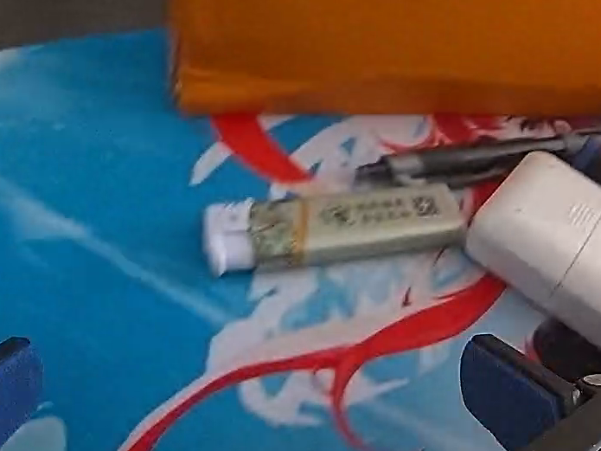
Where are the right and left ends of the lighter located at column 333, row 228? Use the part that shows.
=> column 464, row 212 and column 203, row 242
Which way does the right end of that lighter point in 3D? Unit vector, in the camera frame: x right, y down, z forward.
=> [0.96, -0.11, 0.27]
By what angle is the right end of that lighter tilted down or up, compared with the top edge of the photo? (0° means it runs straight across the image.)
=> 7 deg up
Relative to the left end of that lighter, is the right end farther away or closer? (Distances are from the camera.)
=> farther away
